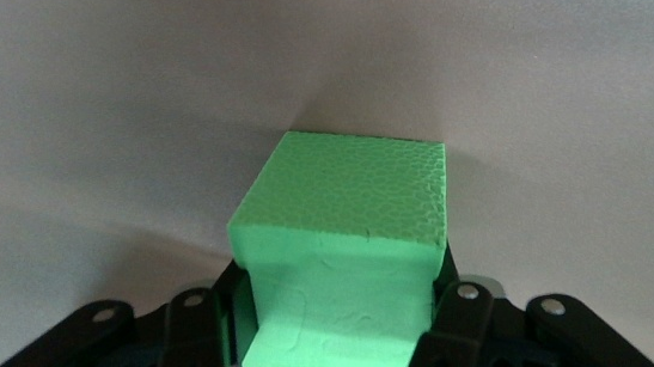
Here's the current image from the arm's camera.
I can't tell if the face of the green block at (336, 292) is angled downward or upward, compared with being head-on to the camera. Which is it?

Down

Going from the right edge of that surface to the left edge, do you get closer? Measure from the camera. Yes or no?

No

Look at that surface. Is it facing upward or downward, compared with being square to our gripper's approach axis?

Down

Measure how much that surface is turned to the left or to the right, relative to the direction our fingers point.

8 deg left

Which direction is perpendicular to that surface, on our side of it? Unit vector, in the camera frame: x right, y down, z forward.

(-0.22, 0.51, -0.83)

